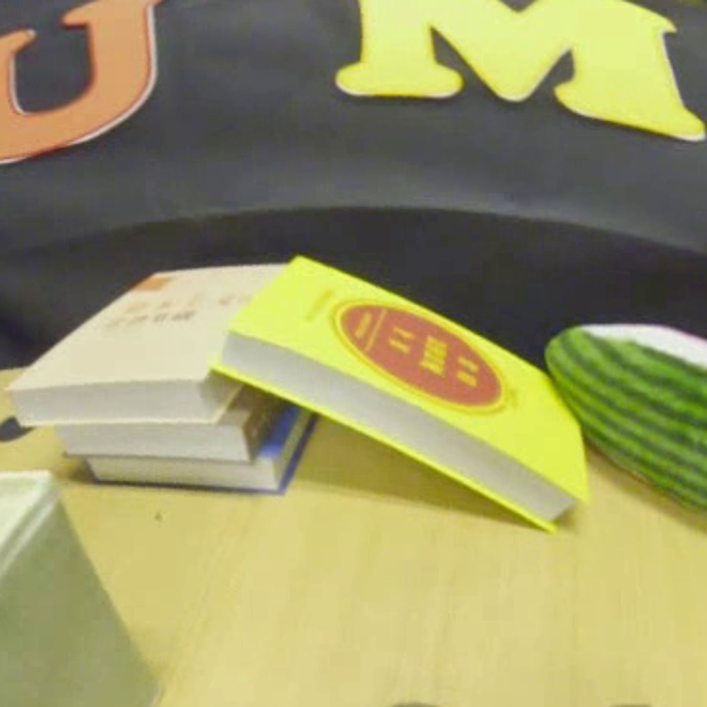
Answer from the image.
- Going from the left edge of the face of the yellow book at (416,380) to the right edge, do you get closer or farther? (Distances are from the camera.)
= Farther.
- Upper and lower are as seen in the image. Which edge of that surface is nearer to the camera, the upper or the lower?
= The lower edge.
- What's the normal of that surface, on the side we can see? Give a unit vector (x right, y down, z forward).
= x=0.42, y=-0.77, z=-0.47
